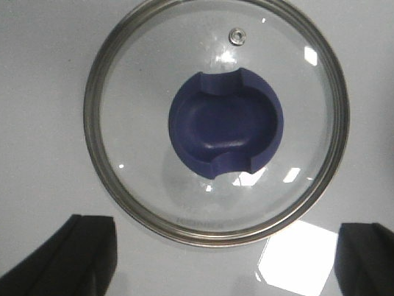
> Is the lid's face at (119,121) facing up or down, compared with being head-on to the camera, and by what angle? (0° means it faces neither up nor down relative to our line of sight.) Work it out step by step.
Normal (right, down, forward): (0.01, 0.11, -0.99)
Result: 2° down
